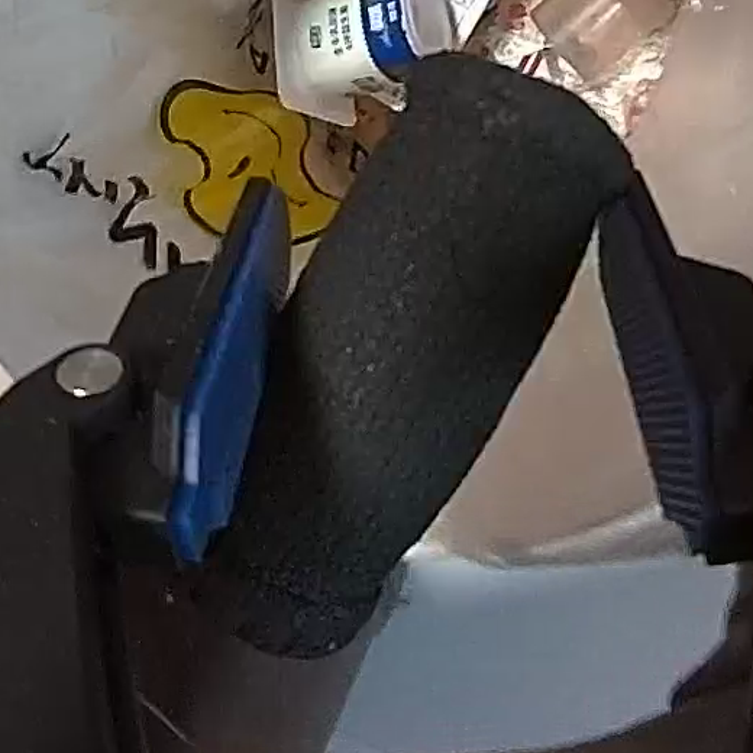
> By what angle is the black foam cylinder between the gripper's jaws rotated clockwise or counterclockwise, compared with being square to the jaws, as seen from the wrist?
clockwise by 28 deg
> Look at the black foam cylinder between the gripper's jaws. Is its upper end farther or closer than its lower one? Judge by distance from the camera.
closer
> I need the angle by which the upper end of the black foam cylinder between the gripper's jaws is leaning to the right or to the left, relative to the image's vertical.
to the right by 26 deg
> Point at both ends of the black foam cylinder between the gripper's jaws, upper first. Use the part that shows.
(532,76) and (253,645)
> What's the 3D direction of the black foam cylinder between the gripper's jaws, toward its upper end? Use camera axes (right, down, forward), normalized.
(0.42, -0.89, -0.19)
